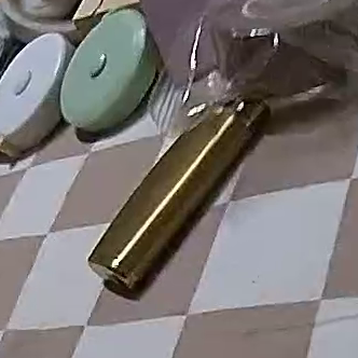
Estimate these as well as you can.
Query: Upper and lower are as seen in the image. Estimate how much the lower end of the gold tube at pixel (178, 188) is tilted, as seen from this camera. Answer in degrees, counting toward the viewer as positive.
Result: 17
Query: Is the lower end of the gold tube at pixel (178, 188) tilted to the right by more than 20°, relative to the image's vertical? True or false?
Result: false
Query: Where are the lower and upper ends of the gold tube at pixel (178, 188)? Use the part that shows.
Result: (107, 284) and (256, 97)
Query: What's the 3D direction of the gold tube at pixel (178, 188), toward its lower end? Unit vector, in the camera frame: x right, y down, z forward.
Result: x=-0.62, y=0.73, z=-0.30
